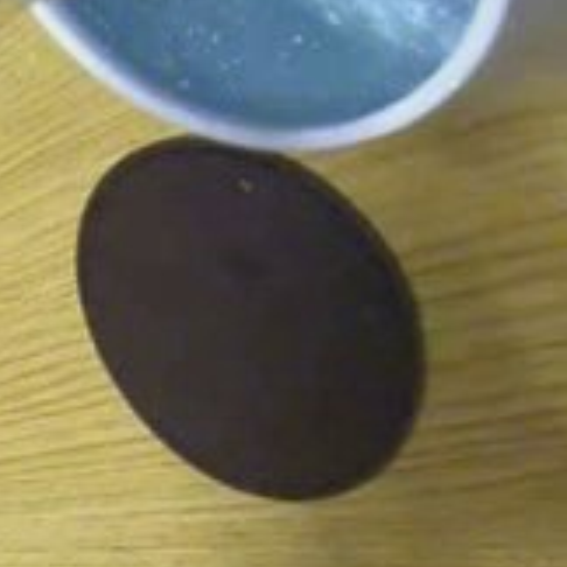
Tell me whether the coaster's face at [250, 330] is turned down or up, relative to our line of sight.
down
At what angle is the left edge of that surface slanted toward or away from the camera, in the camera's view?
away from the camera by 30°
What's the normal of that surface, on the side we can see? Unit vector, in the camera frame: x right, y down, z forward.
(-0.45, 0.26, -0.85)
